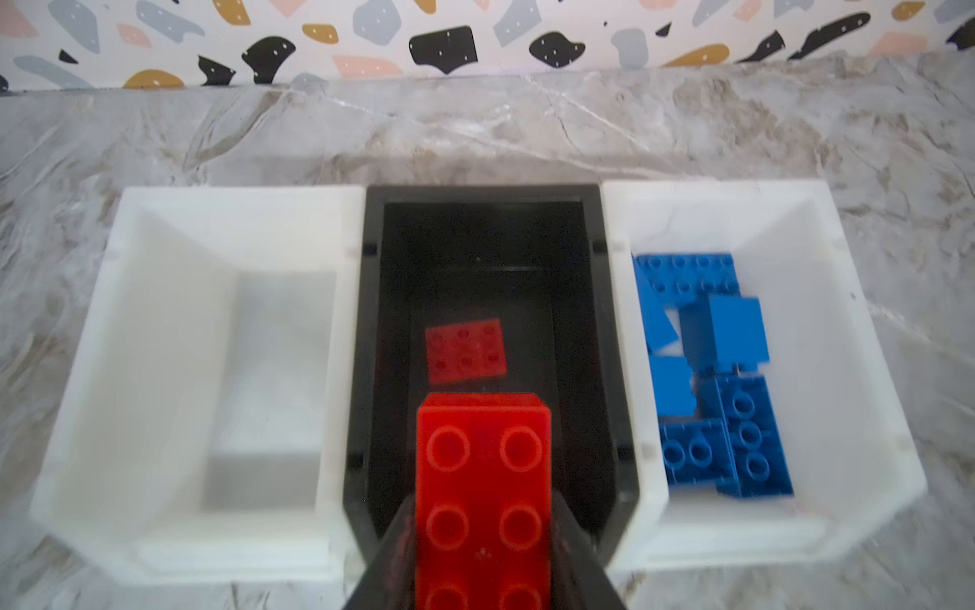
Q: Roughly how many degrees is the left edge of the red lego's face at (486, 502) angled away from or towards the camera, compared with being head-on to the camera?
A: Towards by 2°
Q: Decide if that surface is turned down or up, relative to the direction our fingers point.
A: Up
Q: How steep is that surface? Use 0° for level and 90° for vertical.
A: 13°
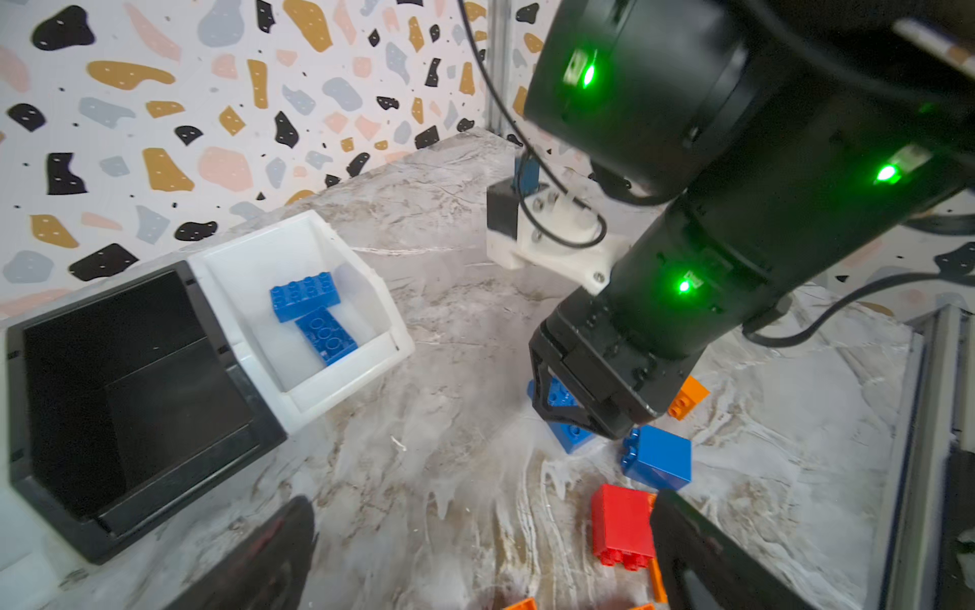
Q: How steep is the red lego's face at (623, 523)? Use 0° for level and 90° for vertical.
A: 1°
